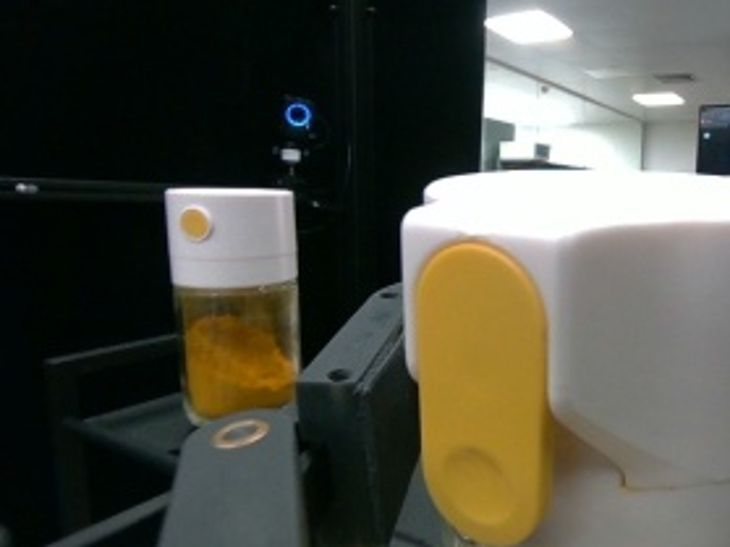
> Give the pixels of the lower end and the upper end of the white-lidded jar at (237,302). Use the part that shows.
(242,417) and (232,188)
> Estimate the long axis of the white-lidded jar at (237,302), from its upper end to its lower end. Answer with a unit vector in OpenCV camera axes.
x=-0.01, y=0.98, z=0.21
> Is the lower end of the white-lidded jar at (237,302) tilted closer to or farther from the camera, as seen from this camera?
Farther.
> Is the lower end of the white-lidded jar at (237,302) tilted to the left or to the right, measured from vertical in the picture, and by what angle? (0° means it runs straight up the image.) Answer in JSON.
{"direction": "right", "degrees": 3}
